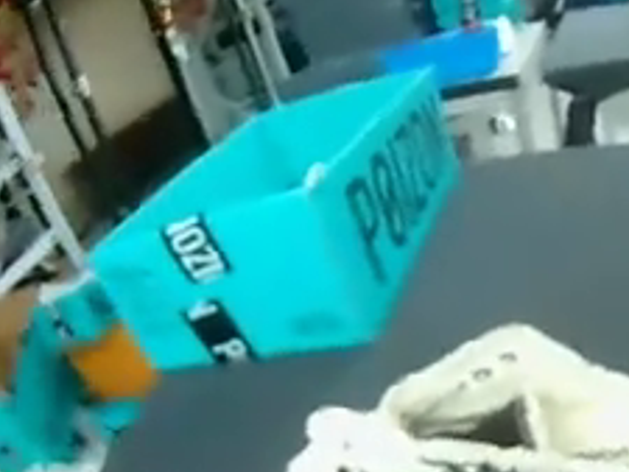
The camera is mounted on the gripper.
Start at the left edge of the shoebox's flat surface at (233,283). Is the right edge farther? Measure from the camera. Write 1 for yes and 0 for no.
0
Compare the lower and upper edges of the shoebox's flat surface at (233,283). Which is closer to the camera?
The upper edge.
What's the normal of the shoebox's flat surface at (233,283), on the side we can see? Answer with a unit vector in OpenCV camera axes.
x=-0.36, y=0.48, z=-0.80
